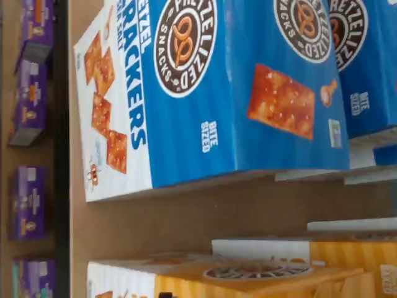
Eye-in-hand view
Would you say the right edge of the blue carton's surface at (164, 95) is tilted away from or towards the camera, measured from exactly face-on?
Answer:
Towards.
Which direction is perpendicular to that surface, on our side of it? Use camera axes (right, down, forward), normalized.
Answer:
[-0.83, -0.02, -0.56]
